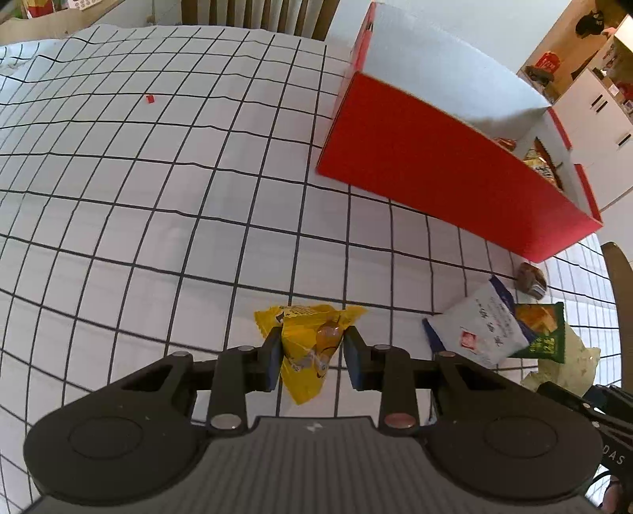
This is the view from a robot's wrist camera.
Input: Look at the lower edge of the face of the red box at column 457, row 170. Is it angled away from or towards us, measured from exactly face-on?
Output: away from us
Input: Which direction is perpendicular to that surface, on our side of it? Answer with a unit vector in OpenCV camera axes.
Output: [-0.24, 0.90, -0.36]
